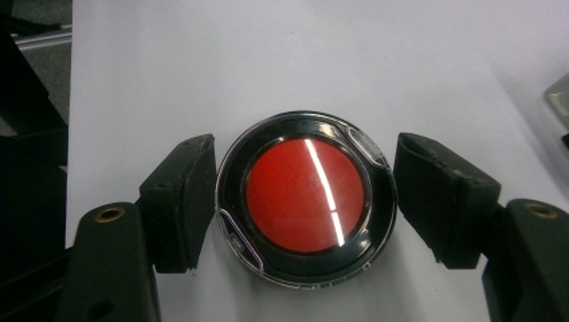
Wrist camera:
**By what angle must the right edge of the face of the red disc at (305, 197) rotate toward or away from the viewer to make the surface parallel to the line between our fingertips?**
turn it 2 degrees away from the viewer

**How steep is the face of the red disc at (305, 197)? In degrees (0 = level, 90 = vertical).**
6 degrees

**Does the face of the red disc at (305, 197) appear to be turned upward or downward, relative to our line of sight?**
upward

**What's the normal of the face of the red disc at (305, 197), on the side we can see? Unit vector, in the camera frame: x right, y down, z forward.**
(-0.03, -0.33, -0.94)

